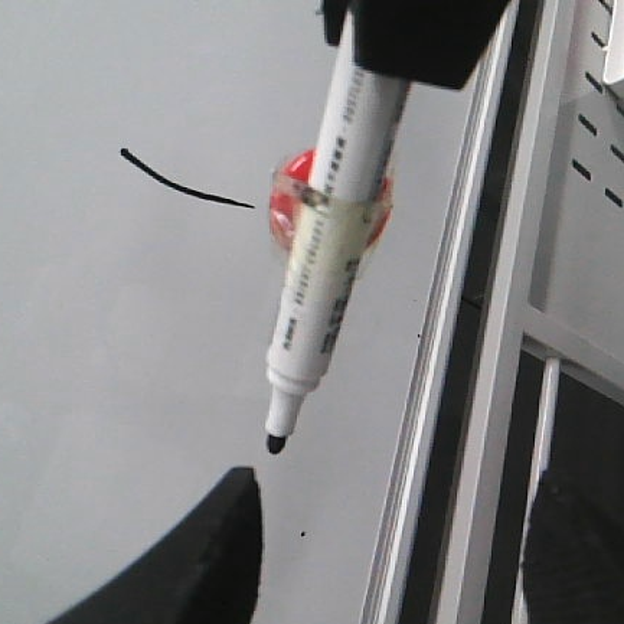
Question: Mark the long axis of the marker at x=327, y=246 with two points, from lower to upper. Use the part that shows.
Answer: x=272, y=453 and x=384, y=27

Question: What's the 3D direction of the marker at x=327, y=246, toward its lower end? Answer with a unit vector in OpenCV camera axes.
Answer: x=-0.22, y=0.85, z=0.47

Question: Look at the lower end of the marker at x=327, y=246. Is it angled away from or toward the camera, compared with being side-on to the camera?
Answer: Away from the camera

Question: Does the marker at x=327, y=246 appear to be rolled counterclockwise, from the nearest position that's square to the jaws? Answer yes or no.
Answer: No

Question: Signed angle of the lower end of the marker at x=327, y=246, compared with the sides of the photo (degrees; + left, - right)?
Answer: 15

